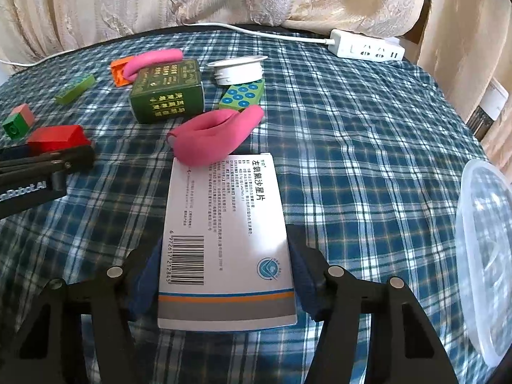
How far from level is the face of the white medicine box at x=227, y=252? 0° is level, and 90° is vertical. 1°
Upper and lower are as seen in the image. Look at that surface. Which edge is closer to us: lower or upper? The lower edge
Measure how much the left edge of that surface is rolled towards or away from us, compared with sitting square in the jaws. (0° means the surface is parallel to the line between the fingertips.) 2° away from us
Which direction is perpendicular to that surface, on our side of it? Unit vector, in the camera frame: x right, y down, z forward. x=0.08, y=-0.55, z=-0.83
